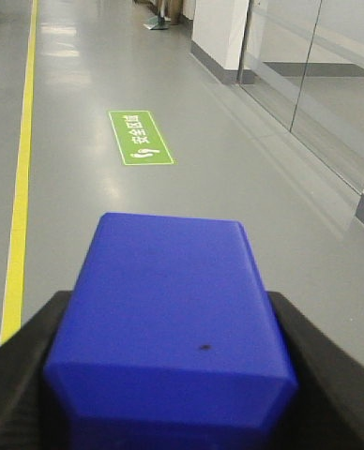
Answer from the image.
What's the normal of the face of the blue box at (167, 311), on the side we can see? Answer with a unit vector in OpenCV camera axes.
x=0.06, y=-0.91, z=-0.41
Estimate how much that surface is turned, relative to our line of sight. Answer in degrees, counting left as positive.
-5
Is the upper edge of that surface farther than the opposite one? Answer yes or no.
yes
